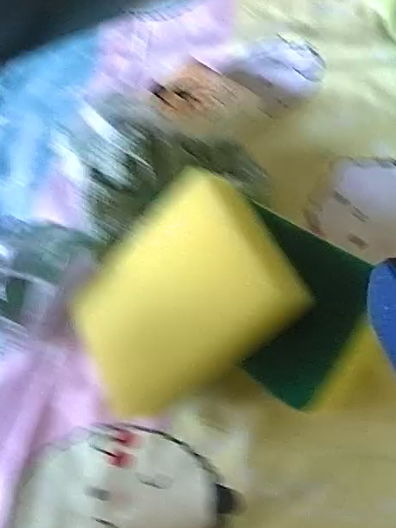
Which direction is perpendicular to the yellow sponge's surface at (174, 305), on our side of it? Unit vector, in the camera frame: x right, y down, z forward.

x=-0.62, y=-0.12, z=-0.77

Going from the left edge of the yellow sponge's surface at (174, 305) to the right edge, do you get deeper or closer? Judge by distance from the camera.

Closer

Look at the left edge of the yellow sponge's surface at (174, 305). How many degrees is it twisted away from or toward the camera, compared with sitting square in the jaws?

41 degrees away from the camera

